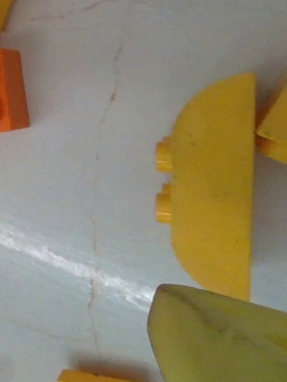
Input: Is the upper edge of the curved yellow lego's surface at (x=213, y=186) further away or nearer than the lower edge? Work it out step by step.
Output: Normal (right, down, forward): x=-0.14, y=0.20, z=-0.97
Result: nearer
